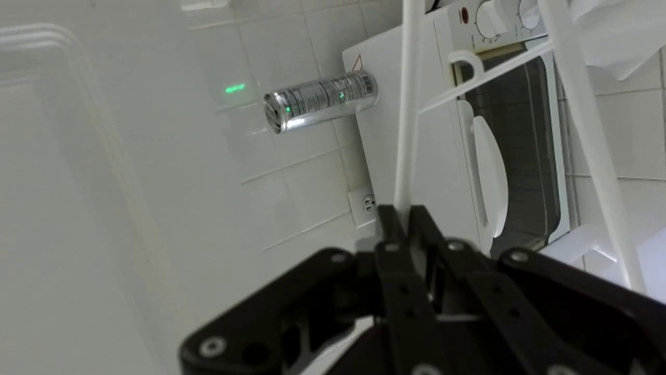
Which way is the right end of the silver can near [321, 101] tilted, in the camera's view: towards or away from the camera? away from the camera
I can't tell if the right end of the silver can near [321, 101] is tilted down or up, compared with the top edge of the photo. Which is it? up
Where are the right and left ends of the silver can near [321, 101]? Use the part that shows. [376, 84] and [266, 117]
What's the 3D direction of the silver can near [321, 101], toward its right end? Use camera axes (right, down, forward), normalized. x=0.84, y=-0.35, z=0.41
